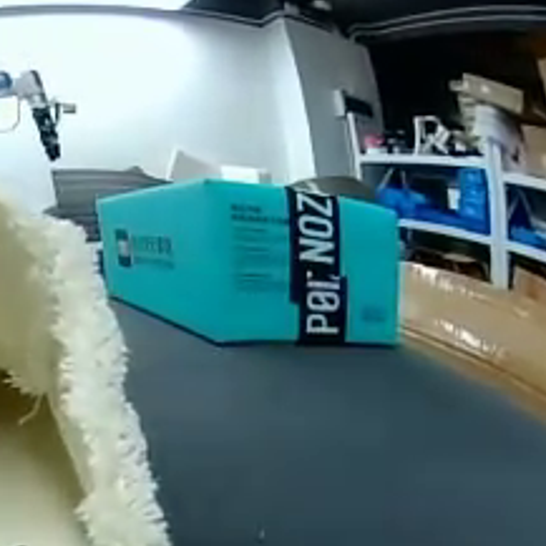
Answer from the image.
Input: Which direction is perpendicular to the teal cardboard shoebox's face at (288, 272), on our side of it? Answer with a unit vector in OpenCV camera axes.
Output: x=0.55, y=0.11, z=-0.83
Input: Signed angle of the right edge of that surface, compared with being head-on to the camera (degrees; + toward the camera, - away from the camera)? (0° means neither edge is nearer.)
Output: -35
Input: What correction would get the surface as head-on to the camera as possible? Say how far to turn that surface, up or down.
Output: Turn it 8 degrees up
